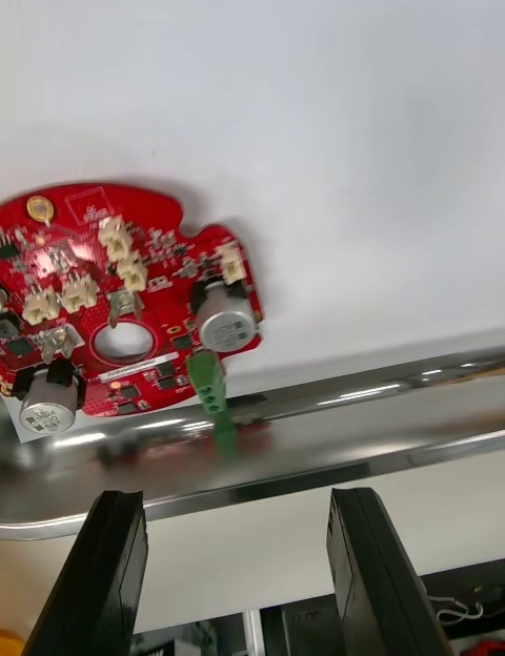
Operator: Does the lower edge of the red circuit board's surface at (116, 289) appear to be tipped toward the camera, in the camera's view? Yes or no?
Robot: No.
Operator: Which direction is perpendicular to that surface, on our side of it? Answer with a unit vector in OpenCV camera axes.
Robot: x=0.20, y=0.67, z=-0.72
